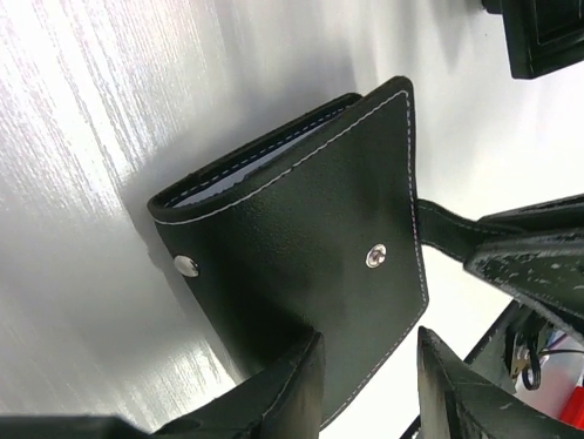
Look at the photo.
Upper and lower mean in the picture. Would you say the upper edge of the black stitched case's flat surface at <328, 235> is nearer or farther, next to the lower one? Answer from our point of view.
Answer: Nearer.
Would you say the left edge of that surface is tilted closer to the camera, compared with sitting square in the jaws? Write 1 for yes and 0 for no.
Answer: 1
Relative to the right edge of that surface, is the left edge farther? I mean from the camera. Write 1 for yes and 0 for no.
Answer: 0
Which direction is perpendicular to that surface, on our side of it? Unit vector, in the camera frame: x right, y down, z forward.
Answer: x=0.58, y=0.32, z=-0.75
